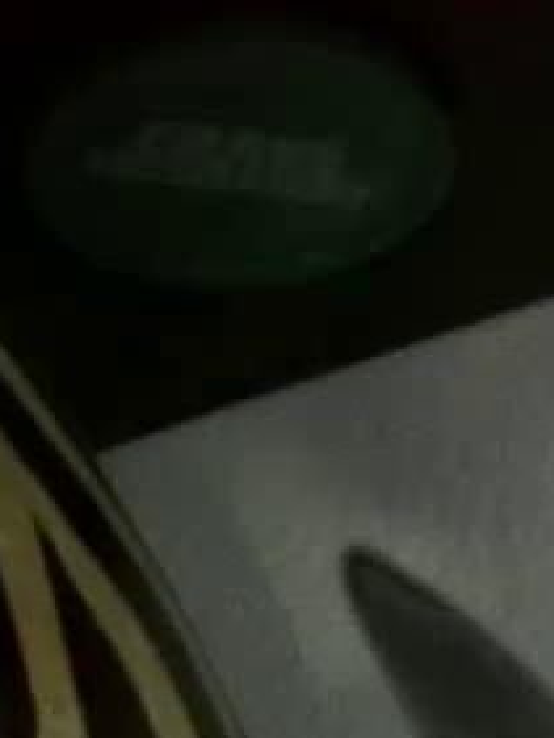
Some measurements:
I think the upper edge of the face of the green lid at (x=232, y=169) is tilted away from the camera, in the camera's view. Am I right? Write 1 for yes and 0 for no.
0
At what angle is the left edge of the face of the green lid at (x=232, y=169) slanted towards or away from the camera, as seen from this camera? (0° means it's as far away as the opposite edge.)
Towards the camera by 4 deg.
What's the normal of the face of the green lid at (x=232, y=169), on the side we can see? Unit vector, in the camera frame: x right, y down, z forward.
x=0.04, y=0.90, z=-0.44
